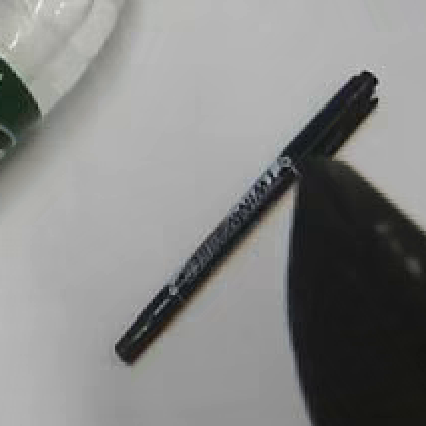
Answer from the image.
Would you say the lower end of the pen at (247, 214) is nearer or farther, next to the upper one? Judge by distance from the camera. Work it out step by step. Ends: lower (119, 355); upper (374, 76)
Axis, upper to lower (right, down, forward): [-0.67, 0.71, -0.22]
Result: nearer
